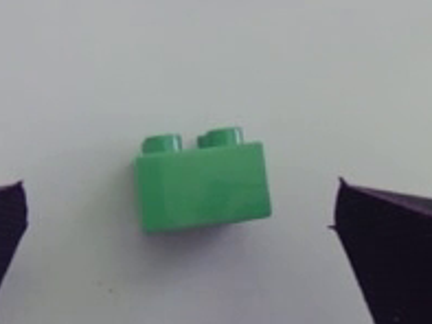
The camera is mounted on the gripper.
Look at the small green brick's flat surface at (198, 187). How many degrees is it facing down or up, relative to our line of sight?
down by 3°

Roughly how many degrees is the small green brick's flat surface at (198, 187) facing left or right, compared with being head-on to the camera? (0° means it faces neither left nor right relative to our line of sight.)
right by 7°

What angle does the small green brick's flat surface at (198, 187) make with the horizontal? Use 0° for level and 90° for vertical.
3°

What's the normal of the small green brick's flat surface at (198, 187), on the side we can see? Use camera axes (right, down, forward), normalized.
(0.16, 0.01, -0.99)

